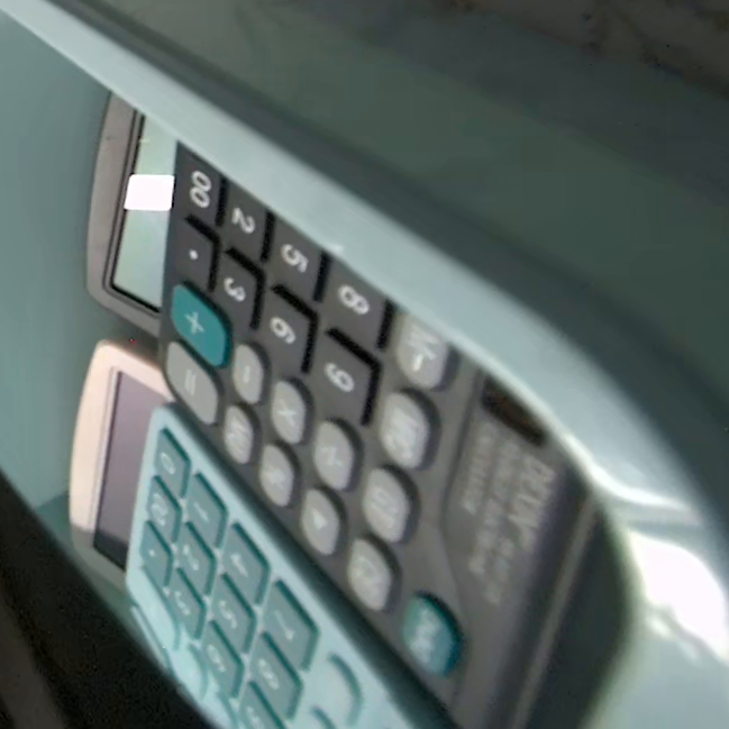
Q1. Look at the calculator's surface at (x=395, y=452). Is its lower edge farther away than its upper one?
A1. Yes.

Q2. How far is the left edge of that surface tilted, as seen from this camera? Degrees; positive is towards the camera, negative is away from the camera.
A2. -48

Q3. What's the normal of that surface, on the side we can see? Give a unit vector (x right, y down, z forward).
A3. [-0.71, 0.27, -0.65]

